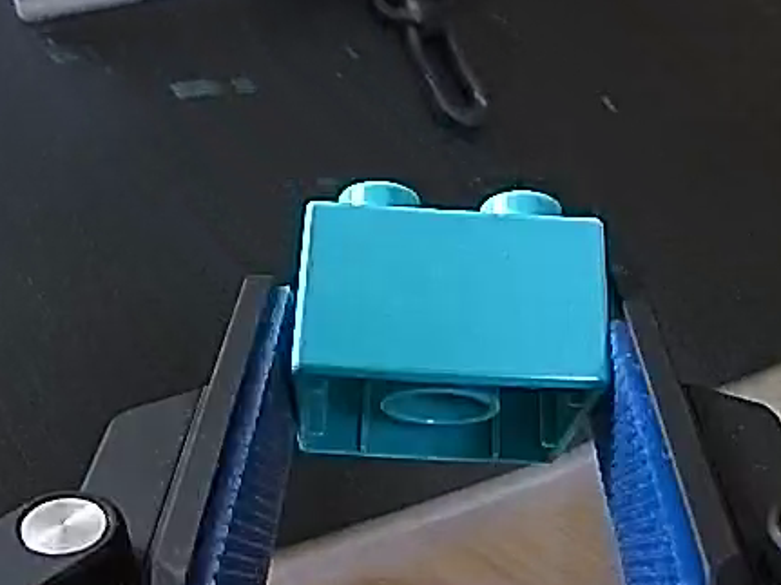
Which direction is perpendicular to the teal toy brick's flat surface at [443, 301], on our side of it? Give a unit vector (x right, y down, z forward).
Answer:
[0.08, -0.30, -0.95]
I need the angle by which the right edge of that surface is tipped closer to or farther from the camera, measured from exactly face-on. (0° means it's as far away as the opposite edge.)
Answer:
7 deg farther.
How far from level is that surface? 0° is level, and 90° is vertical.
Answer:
10 deg.
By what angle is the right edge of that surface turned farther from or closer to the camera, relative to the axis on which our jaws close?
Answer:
6 deg farther.
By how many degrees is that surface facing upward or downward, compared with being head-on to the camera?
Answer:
17 deg up.
